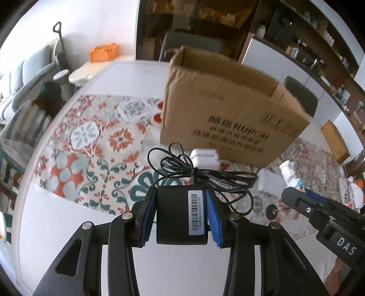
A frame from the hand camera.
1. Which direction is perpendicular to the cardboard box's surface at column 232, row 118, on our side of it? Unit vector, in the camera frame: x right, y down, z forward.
[-0.14, 0.78, -0.60]
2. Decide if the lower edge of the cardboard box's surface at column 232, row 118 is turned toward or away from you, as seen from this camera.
away
